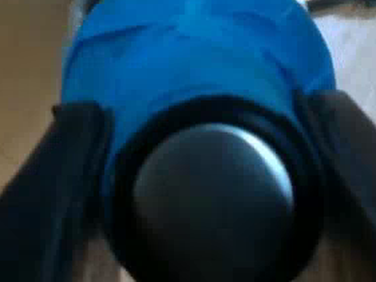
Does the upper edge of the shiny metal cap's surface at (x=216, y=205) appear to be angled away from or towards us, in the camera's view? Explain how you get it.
Normal (right, down, forward): (-0.05, 0.22, -0.97)
Result: Towards us
